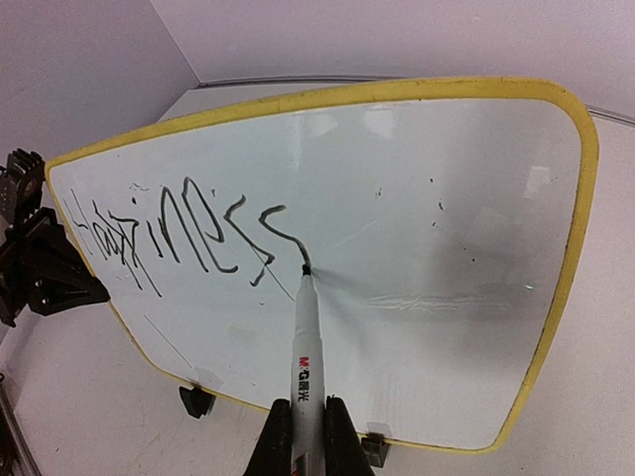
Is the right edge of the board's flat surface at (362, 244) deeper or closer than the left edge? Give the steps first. Normal (right, down, forward): x=-0.36, y=0.53, z=-0.77
Result: closer
